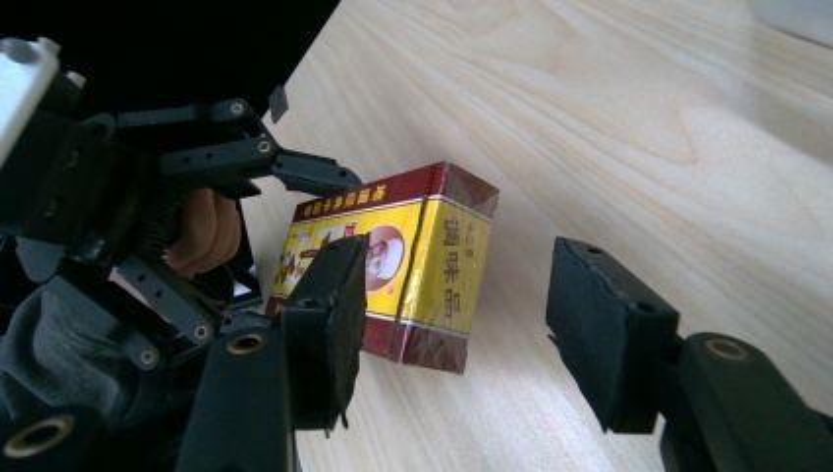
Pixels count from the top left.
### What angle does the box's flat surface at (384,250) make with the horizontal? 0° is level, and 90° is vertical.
9 deg

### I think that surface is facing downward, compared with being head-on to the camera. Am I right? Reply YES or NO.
NO

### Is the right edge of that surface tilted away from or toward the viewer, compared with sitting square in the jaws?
toward

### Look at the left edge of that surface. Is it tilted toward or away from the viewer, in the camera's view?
away

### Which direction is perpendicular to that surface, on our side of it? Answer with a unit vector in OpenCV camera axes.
x=-0.76, y=-0.32, z=-0.57

